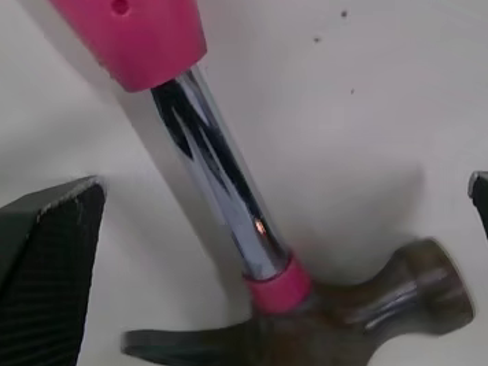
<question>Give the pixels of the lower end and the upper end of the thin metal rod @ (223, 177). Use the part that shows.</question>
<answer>(275, 276) and (171, 80)</answer>
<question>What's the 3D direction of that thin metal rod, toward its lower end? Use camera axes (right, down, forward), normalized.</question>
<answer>[0.41, 0.80, 0.43]</answer>
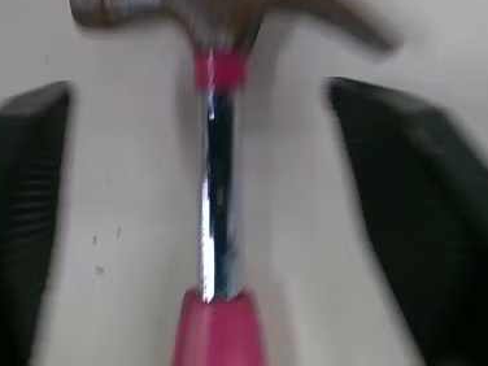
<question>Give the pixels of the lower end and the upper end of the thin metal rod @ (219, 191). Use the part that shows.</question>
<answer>(218, 302) and (219, 90)</answer>
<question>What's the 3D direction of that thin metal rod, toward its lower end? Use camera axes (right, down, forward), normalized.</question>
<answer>[-0.01, 1.00, 0.07]</answer>
